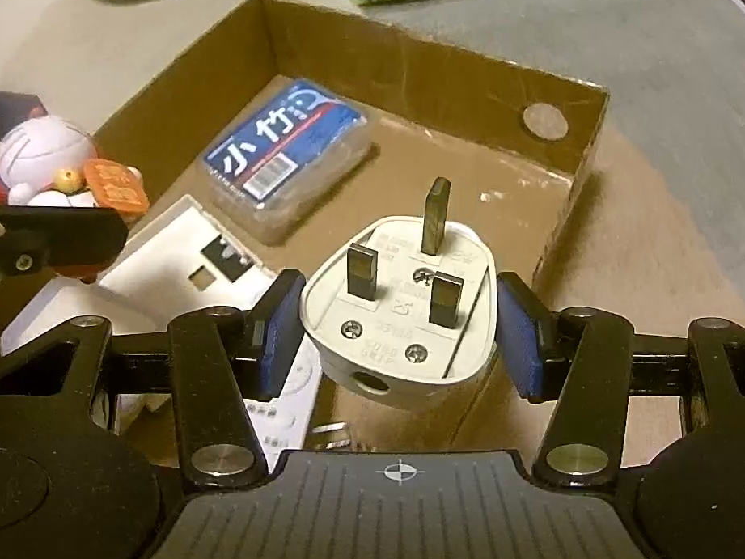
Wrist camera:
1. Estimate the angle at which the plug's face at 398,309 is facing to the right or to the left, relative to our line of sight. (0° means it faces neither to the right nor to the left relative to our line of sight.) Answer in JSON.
{"direction": "right", "degrees": 5}
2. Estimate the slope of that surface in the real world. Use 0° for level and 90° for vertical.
13°.
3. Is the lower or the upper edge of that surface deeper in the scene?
Upper.
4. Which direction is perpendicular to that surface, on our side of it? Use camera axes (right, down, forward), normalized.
(0.04, -0.65, -0.76)
